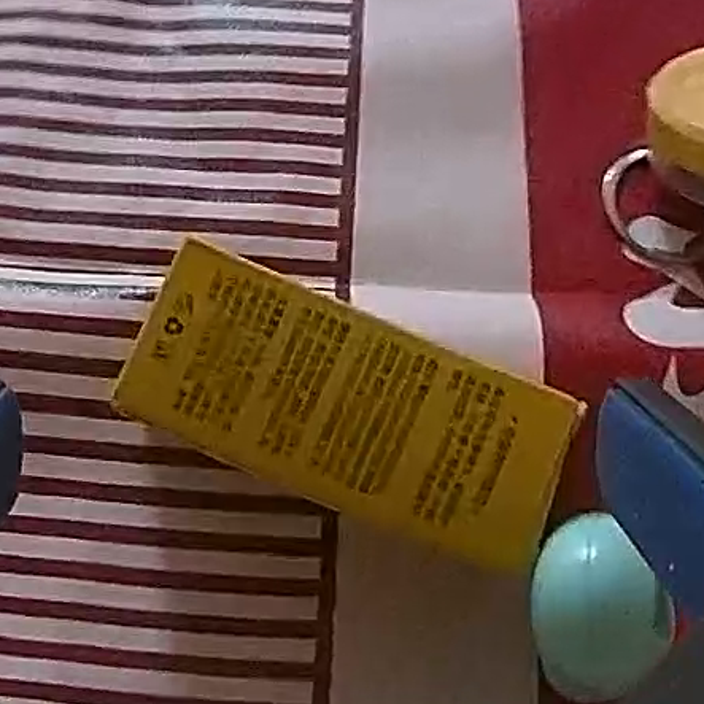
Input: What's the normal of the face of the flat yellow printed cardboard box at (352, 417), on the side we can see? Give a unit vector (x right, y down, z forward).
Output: (-0.04, -0.10, -0.99)
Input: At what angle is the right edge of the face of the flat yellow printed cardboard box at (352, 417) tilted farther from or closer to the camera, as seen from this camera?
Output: Closer to the camera by 2°
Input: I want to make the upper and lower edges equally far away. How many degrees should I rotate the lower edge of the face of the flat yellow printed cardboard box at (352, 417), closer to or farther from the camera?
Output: Turn it farther from the camera by 3°
